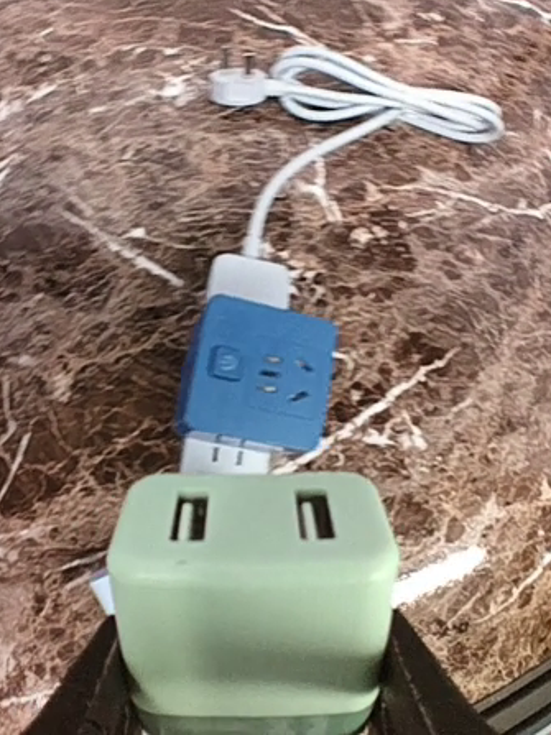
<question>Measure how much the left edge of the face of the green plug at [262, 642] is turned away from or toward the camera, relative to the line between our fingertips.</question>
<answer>1 degree toward the camera</answer>
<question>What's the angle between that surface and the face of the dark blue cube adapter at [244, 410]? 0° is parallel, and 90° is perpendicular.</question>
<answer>29 degrees</answer>
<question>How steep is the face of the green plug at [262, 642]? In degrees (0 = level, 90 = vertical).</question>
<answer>30 degrees</answer>
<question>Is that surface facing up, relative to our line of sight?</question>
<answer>no</answer>
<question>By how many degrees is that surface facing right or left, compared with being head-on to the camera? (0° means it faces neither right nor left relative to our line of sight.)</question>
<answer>3 degrees right</answer>
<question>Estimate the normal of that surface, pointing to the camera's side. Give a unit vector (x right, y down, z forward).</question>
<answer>[0.06, 0.30, -0.95]</answer>
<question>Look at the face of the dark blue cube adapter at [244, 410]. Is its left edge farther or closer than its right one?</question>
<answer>closer</answer>
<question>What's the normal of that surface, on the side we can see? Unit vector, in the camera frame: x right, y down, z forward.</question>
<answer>[0.26, -0.16, -0.95]</answer>
